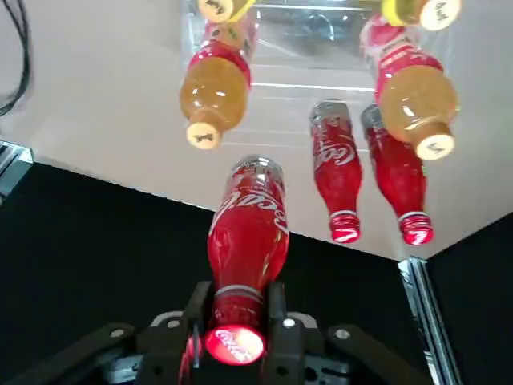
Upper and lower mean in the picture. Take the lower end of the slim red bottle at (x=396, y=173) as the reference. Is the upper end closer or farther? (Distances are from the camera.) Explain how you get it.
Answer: Ends: upper (x=366, y=108); lower (x=427, y=242)
Axis, lower to upper (right, down, forward): [-0.08, -0.79, 0.61]
Result: farther
